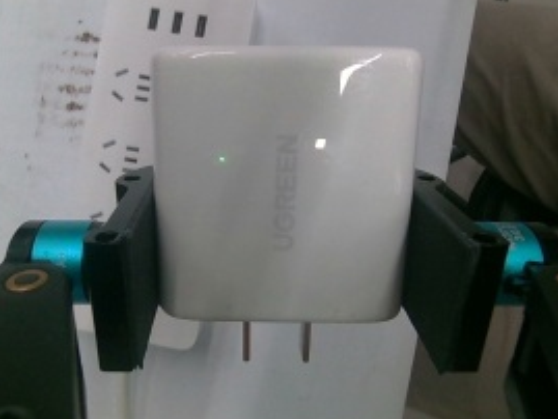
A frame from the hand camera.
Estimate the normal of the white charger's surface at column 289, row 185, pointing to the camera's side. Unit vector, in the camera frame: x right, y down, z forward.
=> [0.05, 0.24, -0.97]
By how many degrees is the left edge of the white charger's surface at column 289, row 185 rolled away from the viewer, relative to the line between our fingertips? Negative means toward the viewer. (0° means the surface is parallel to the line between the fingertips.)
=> 3
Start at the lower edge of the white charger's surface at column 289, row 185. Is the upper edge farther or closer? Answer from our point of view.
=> Closer.
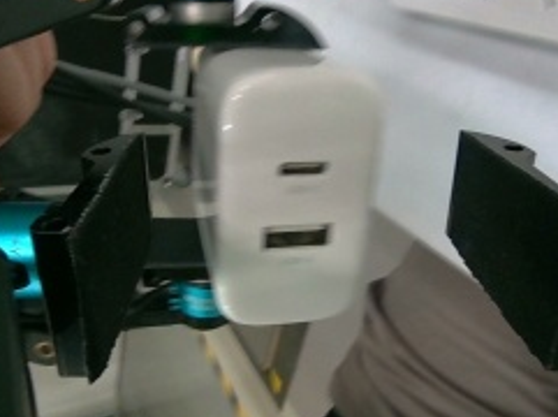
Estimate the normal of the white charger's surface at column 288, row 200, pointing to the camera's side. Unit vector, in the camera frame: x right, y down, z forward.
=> [0.17, 0.46, -0.87]
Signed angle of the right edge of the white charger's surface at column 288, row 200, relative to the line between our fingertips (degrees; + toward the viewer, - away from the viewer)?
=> -7
